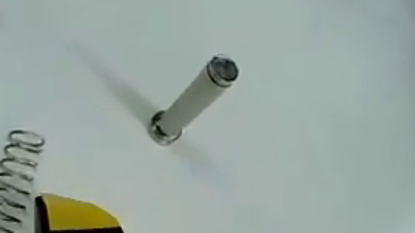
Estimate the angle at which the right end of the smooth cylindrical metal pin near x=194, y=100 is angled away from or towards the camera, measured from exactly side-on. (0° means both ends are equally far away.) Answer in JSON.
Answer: {"direction": "towards", "degrees": 55}
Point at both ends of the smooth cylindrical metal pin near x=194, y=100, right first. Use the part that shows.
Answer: x=232, y=61 and x=154, y=138
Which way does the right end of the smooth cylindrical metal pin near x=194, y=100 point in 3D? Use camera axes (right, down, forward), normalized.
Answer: x=0.48, y=-0.36, z=-0.80
